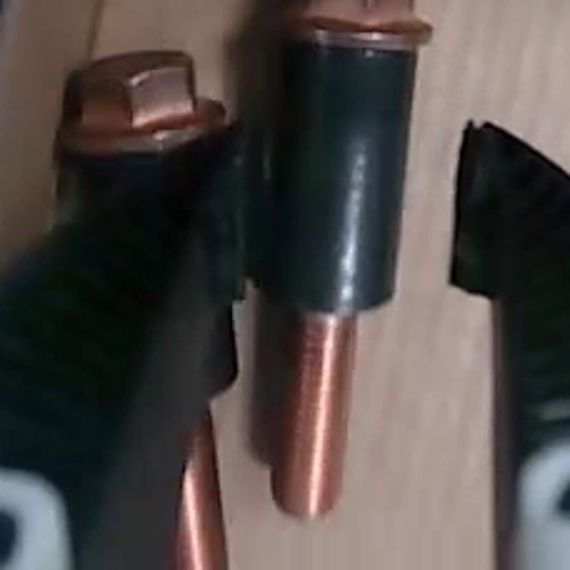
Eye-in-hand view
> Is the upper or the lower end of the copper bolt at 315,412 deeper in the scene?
The lower end.
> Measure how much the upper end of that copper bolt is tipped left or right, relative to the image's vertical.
9° right.
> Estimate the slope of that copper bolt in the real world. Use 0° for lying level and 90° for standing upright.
8°.
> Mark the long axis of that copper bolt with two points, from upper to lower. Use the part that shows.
330,313 and 299,518
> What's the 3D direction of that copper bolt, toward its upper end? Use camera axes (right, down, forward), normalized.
x=0.12, y=-0.85, z=-0.51
